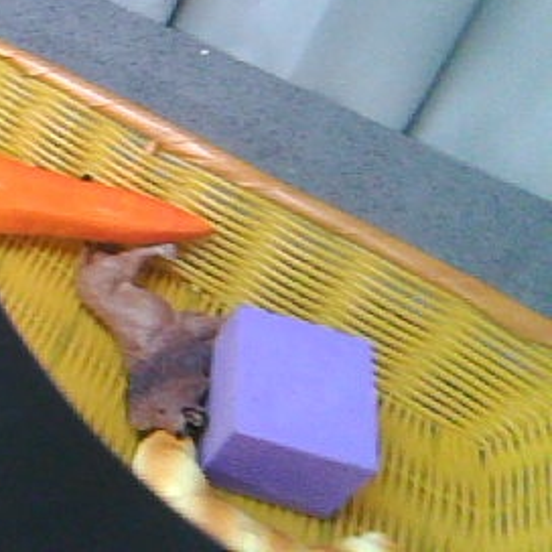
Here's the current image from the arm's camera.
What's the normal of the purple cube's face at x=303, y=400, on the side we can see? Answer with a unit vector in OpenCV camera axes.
[0.33, -0.52, -0.79]
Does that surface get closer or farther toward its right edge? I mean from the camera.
farther
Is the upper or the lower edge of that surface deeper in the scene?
the upper edge
